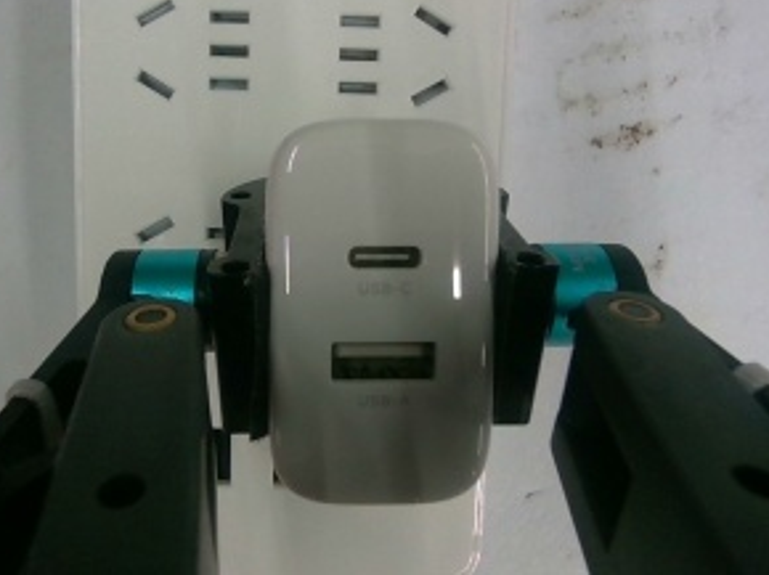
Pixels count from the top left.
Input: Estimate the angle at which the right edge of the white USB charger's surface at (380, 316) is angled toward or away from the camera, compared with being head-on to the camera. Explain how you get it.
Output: Normal (right, down, forward): (0.11, 0.16, -0.98)
Result: 6 degrees away
